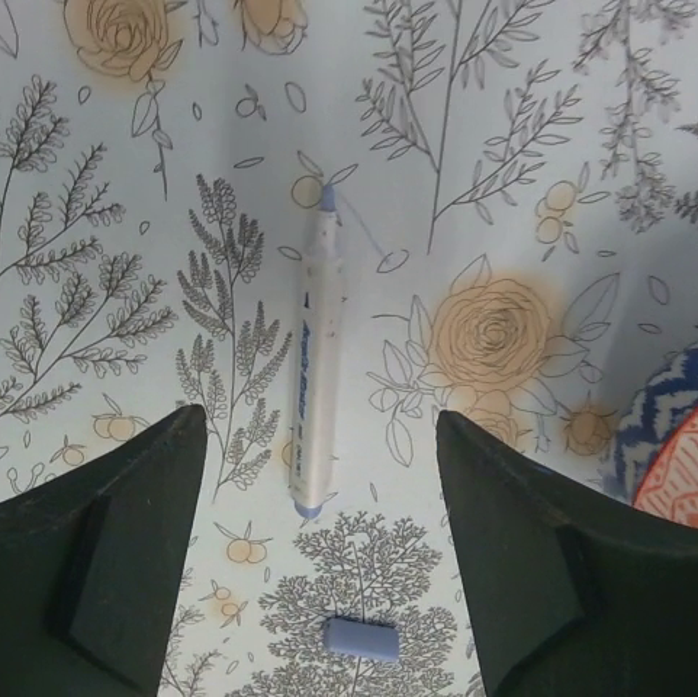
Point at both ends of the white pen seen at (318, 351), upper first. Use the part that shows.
(329, 185) and (308, 517)
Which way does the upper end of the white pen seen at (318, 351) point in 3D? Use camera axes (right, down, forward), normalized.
(0.08, -0.92, -0.38)
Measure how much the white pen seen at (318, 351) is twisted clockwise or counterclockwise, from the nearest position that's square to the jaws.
Clockwise by 4°
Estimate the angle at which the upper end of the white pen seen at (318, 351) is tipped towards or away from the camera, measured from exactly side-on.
Towards the camera by 25°
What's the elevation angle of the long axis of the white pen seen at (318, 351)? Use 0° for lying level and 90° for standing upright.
0°
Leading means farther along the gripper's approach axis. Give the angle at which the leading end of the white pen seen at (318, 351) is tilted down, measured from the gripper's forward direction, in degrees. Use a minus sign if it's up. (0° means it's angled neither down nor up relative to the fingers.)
-63
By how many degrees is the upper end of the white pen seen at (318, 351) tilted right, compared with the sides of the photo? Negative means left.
4
